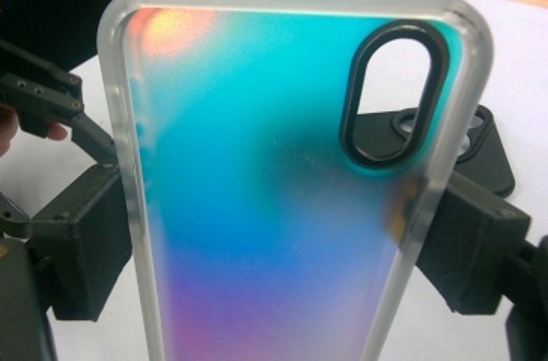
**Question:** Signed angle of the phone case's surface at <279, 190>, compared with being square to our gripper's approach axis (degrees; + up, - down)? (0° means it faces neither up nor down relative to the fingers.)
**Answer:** -8

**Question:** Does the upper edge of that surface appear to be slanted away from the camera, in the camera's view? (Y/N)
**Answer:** N

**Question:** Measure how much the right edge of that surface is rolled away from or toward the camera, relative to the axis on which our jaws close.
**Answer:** 4 degrees toward

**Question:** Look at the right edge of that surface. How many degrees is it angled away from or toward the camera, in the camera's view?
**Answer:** 3 degrees away

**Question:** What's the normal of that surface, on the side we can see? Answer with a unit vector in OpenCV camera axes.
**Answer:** x=0.04, y=0.44, z=-0.90

